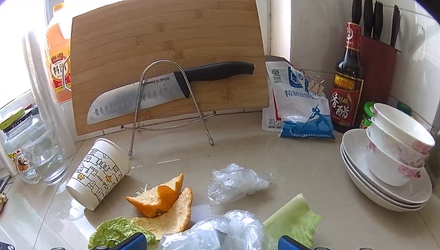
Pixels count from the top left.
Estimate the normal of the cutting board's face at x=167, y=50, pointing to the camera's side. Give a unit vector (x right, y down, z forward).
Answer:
[0.17, 0.04, -0.99]
